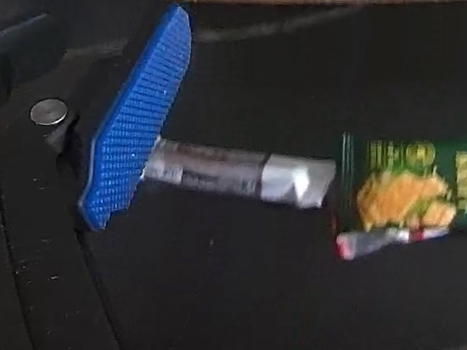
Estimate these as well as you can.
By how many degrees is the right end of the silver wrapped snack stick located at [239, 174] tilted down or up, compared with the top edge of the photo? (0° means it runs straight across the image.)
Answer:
9° down
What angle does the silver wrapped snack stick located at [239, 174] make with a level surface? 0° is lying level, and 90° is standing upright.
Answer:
1°
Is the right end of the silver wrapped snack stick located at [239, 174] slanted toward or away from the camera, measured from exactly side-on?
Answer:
Toward
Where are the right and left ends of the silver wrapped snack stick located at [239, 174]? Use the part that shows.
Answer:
[334, 186] and [145, 155]
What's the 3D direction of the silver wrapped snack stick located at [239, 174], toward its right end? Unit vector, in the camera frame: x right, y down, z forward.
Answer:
x=0.93, y=0.14, z=-0.34
